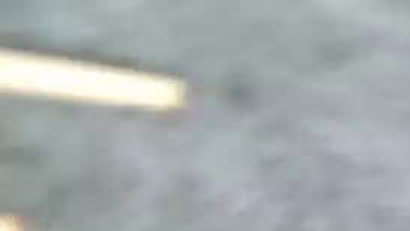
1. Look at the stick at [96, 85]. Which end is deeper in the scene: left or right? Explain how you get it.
Ends: right [185, 99]; left [0, 71]
Axis, left to right (right, down, forward): x=0.91, y=0.10, z=-0.40
Result: left
